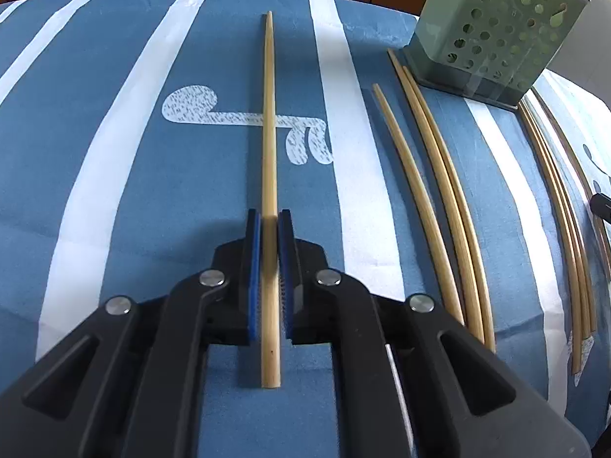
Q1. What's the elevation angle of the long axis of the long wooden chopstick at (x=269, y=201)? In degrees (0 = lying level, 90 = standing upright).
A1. 0°

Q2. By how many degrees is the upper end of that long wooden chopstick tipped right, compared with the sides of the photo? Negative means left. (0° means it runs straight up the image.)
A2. 0

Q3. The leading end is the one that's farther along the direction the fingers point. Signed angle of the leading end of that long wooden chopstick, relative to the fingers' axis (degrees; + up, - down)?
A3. 36

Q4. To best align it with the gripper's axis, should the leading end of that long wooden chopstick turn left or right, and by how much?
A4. 0°

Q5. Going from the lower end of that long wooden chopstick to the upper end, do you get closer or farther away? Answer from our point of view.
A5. farther away

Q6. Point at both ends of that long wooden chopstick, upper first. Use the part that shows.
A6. (x=268, y=11) and (x=270, y=388)

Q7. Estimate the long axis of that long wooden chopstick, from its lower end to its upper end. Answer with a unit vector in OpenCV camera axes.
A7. [-0.07, -0.92, 0.39]

